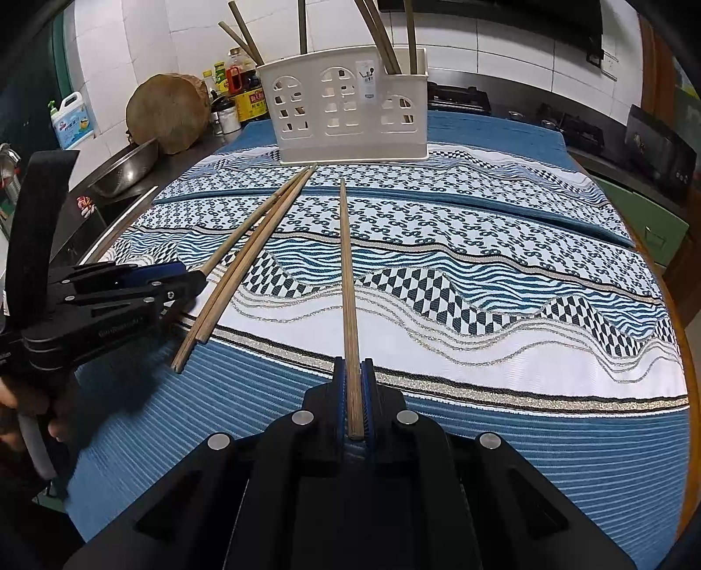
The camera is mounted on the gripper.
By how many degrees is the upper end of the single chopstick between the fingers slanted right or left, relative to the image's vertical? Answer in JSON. {"direction": "left", "degrees": 3}
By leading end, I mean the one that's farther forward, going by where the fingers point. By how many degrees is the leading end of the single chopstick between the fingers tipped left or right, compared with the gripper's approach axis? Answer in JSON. {"direction": "left", "degrees": 3}
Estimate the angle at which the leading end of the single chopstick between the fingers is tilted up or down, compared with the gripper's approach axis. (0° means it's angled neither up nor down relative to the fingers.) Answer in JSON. {"direction": "up", "degrees": 33}
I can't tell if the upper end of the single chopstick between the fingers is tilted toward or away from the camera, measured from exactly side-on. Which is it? away
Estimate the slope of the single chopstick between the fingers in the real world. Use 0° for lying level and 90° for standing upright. 3°
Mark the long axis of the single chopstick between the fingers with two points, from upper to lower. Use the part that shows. x=341, y=178 and x=357, y=440
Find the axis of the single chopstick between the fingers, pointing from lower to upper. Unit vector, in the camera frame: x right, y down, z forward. x=-0.05, y=-0.71, z=0.70
